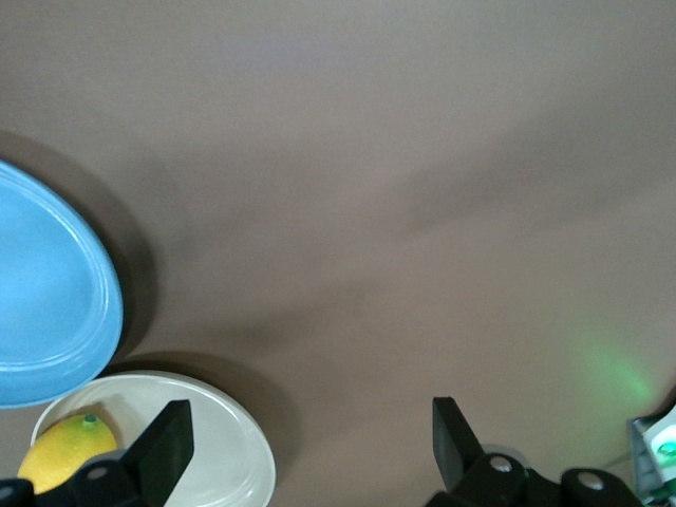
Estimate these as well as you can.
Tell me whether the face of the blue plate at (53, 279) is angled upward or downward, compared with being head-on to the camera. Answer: Downward.
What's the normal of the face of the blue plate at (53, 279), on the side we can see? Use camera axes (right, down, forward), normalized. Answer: [-0.01, 0.46, -0.89]
